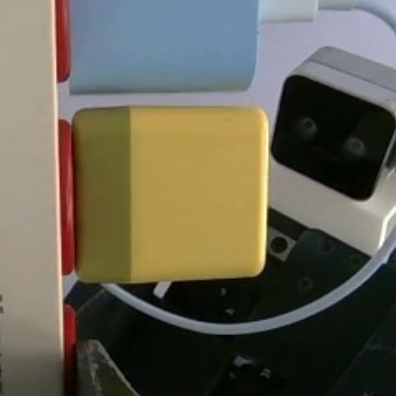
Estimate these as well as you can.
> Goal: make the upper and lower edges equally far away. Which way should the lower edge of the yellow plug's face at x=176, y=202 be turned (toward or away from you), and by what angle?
turn it toward me by 4°
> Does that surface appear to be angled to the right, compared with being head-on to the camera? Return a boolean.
true
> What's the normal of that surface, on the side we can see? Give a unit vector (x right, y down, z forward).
[0.23, 0.06, -0.97]
